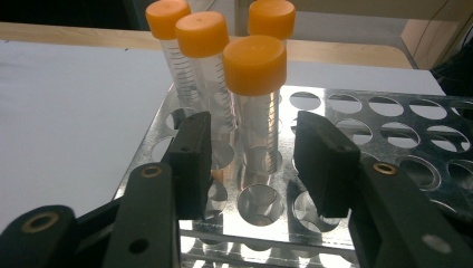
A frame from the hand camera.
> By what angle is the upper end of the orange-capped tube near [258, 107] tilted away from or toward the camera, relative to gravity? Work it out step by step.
Ends: upper [254, 35]; lower [261, 175]
Axis, lower to upper (right, down, forward): [-0.11, -0.66, -0.74]
Up: [-0.02, -0.68, -0.73]
Result: Toward the camera by 2°.
